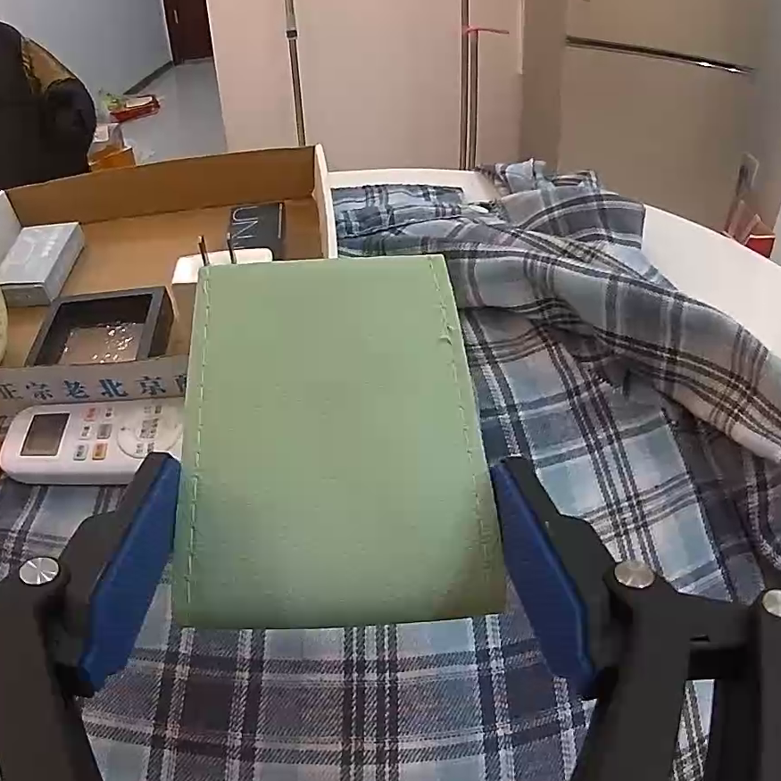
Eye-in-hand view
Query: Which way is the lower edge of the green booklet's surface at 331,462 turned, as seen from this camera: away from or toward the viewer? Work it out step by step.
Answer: Normal (right, down, forward): x=0.08, y=-0.43, z=-0.90
Result: Toward the viewer
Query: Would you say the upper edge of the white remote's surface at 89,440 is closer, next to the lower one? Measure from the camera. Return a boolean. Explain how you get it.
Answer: Normal (right, down, forward): x=0.00, y=-0.67, z=-0.74
Result: False
